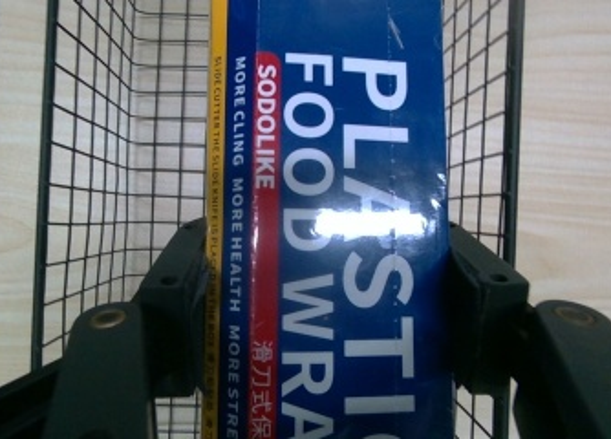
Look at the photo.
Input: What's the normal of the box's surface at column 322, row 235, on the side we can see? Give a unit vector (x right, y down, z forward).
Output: [0.18, -0.08, -0.98]
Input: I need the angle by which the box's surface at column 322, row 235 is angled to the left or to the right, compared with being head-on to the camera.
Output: 13 deg right.
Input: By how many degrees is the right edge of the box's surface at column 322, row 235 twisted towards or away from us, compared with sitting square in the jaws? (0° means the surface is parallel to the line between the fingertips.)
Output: 6 deg away.
